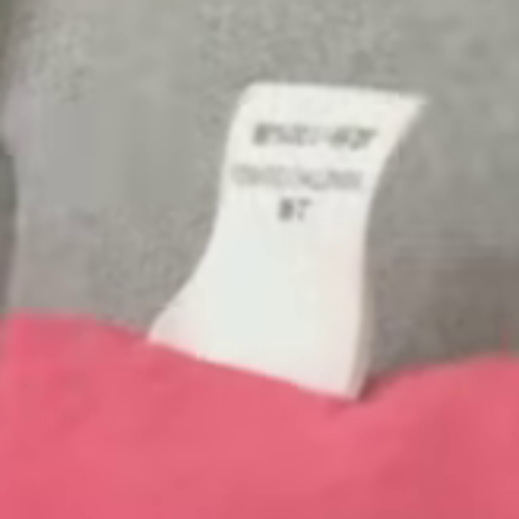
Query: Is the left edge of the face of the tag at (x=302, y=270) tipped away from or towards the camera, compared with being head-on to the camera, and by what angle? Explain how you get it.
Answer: Normal (right, down, forward): x=-0.69, y=-0.26, z=-0.67
Result: away by 44°
